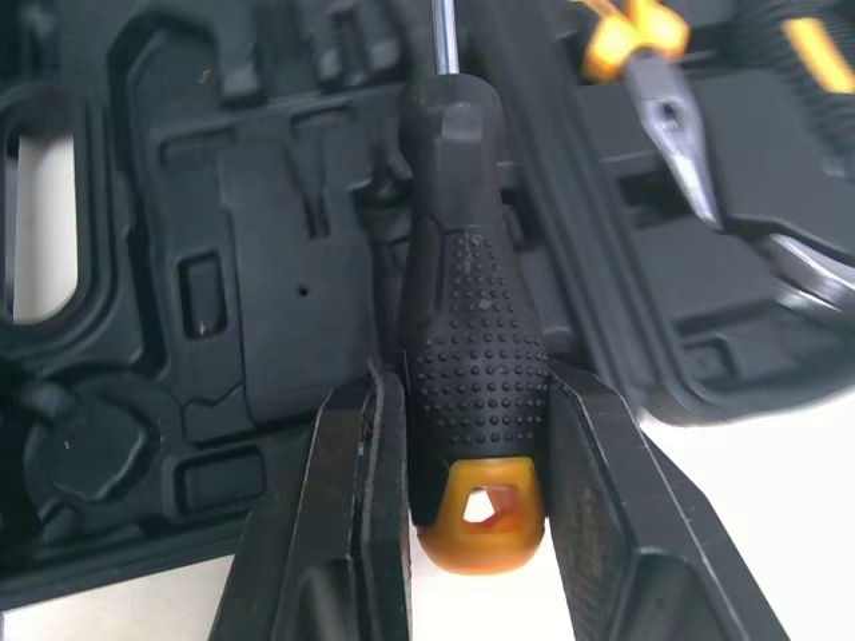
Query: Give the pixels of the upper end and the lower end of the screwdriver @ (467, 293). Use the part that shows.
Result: (438, 0) and (494, 573)
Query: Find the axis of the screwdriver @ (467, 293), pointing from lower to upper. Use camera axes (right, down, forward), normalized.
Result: [-0.07, -0.96, 0.25]
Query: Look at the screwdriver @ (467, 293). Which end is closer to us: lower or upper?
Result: lower
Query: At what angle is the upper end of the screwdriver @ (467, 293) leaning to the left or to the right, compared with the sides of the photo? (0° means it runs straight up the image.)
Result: 6 degrees left
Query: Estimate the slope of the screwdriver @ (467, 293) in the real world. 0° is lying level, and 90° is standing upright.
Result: 5 degrees
